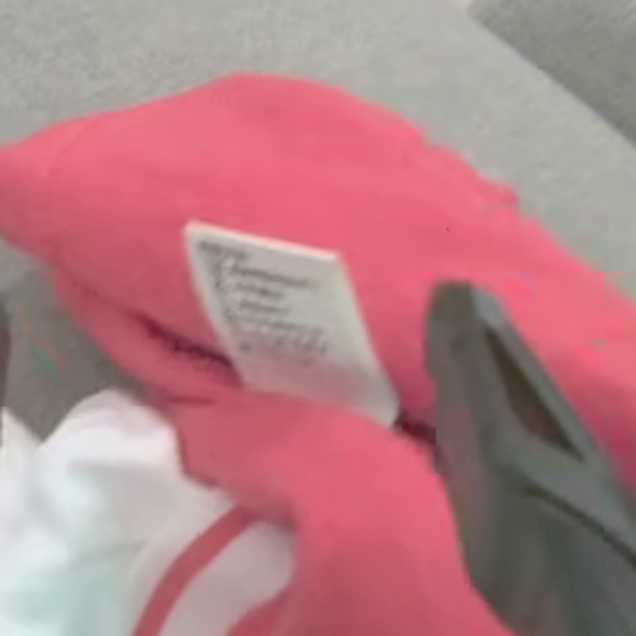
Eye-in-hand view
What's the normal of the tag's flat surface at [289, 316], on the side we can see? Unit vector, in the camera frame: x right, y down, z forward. (-0.43, 0.37, -0.83)
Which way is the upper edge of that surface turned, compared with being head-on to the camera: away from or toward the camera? Toward
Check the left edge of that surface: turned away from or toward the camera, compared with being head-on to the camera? Away
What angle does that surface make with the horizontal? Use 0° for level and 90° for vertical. 74 degrees
